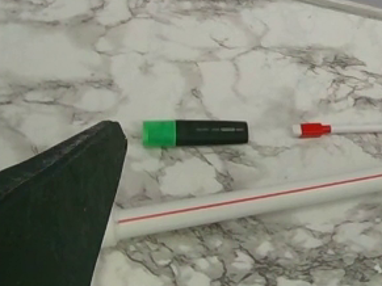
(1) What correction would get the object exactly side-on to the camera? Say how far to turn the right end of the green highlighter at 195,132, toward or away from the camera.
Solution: Turn it 7° toward the camera.
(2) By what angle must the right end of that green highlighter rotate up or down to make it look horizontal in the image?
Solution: 0°.
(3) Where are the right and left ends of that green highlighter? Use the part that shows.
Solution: 247,132 and 142,132
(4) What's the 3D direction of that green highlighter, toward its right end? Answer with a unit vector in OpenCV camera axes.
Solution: x=0.99, y=0.01, z=0.11
